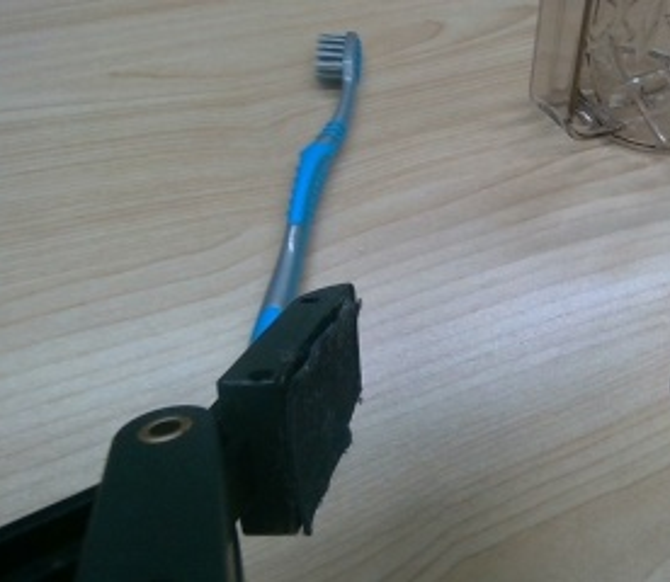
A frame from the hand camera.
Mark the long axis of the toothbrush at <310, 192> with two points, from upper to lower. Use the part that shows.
<358, 34> and <265, 343>
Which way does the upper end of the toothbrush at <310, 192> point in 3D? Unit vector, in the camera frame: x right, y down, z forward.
(0.19, -0.85, 0.50)
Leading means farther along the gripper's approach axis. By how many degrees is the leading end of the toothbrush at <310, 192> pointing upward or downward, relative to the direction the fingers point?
upward by 40 deg
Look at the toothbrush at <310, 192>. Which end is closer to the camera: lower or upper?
the lower end
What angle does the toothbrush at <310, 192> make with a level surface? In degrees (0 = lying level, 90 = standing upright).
1 deg
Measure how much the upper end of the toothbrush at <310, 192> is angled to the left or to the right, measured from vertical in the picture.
to the right by 17 deg
